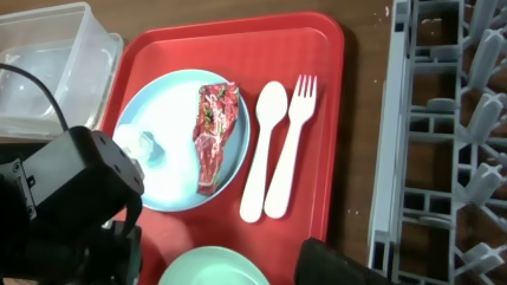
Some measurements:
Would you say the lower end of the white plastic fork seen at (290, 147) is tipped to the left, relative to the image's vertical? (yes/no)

Yes

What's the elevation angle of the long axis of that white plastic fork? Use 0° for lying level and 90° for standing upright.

1 degree

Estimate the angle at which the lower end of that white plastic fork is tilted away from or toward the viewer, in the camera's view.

17 degrees toward the viewer

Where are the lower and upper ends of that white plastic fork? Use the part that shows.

(272, 218) and (308, 75)

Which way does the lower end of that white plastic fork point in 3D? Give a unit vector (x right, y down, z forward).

(-0.25, 0.93, -0.27)

